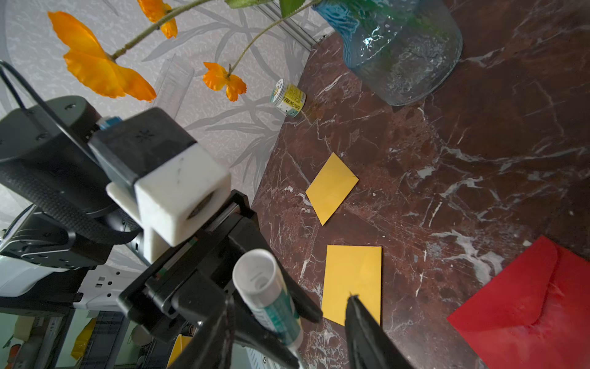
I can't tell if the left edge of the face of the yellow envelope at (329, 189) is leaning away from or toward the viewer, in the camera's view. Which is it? Away from the viewer.
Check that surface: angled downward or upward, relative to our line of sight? Upward.
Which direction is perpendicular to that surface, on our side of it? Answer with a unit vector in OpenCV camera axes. [-0.80, -0.34, -0.50]
